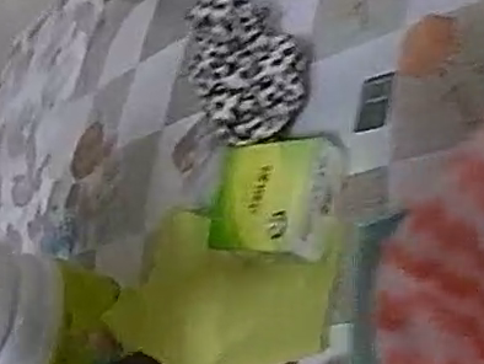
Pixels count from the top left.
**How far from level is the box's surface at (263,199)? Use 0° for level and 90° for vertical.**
1°

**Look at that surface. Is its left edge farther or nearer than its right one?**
farther

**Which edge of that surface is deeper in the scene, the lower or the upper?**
upper

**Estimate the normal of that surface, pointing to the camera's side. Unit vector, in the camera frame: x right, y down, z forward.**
x=-0.75, y=-0.35, z=-0.55

